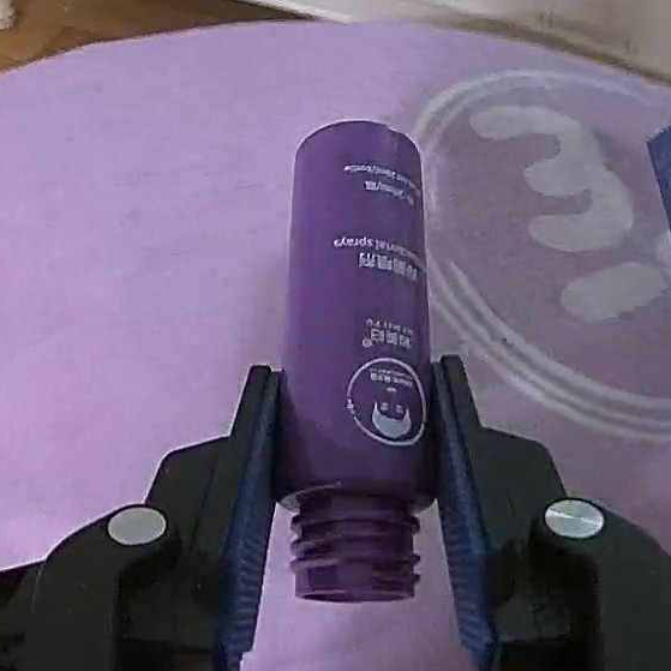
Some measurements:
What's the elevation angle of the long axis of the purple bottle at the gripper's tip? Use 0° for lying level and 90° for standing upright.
8°
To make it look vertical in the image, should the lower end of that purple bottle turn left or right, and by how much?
turn it 1° right
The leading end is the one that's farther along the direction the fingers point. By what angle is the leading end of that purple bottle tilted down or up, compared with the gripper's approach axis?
38° up
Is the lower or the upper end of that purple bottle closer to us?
the lower end
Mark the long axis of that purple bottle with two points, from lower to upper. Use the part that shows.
(356, 603) and (363, 120)
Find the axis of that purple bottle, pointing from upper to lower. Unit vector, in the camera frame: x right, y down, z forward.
x=-0.03, y=0.90, z=-0.44
